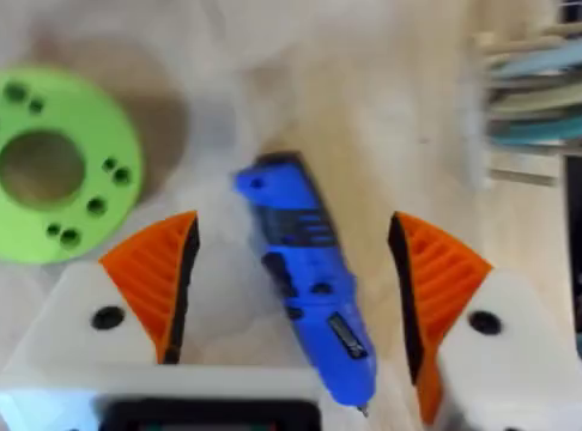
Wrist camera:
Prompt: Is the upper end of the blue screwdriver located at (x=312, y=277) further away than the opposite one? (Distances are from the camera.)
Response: nope

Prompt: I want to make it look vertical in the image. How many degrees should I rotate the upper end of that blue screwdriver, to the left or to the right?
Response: turn it 21° to the right

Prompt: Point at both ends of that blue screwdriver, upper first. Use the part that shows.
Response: (x=266, y=154) and (x=363, y=414)

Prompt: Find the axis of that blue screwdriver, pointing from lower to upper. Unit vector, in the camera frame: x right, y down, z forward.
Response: x=-0.32, y=-0.87, z=-0.38

